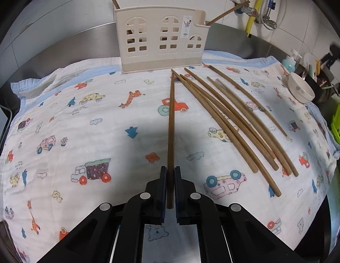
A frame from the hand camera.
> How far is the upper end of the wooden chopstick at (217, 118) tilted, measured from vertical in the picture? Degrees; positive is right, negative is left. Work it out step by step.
Ends: upper (171, 69); lower (256, 172)
Result: -40
